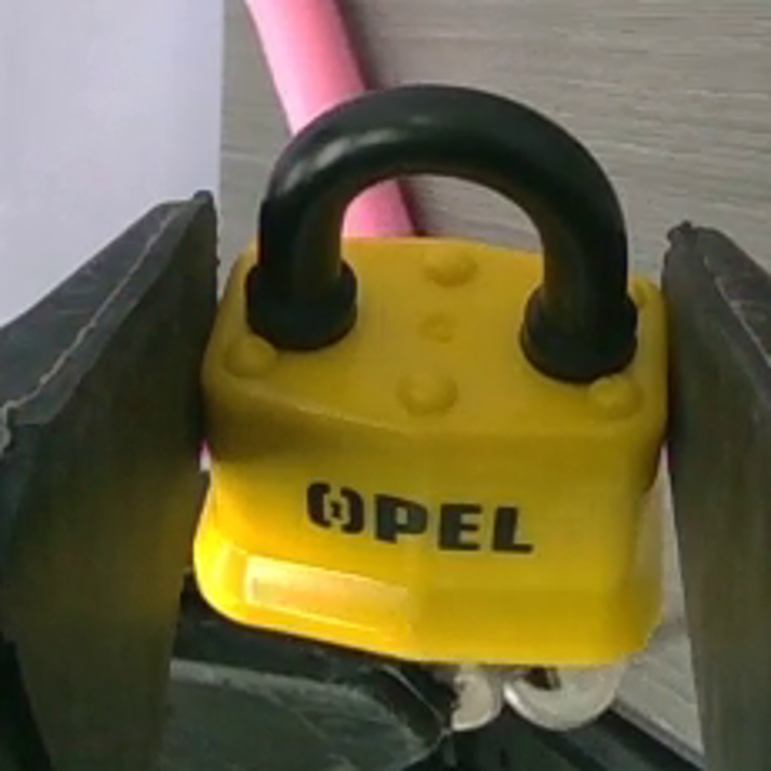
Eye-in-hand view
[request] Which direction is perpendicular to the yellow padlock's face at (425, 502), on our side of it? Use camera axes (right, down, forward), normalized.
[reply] [-0.10, 0.52, -0.85]
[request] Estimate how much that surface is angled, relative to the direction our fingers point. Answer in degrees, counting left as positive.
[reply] 3
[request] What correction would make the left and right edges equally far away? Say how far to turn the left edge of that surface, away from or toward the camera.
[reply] turn it toward the camera by 5 deg
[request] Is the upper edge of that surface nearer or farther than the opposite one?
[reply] nearer
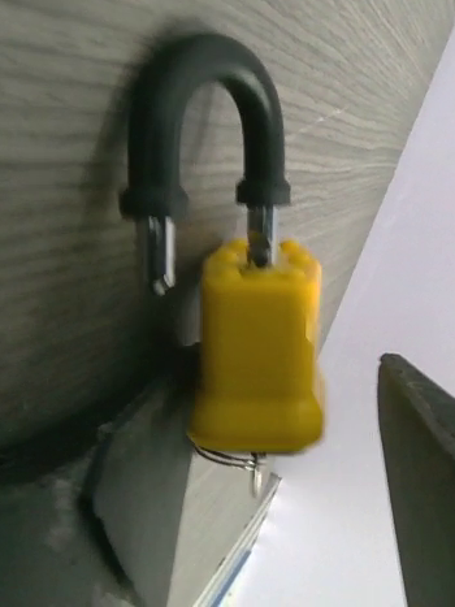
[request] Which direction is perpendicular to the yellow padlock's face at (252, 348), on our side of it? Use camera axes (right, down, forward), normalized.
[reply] [-0.09, 0.17, -0.98]
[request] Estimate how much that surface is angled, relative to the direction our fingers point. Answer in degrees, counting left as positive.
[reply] -2
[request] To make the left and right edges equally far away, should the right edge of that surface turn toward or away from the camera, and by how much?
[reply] turn it away from the camera by 3 deg
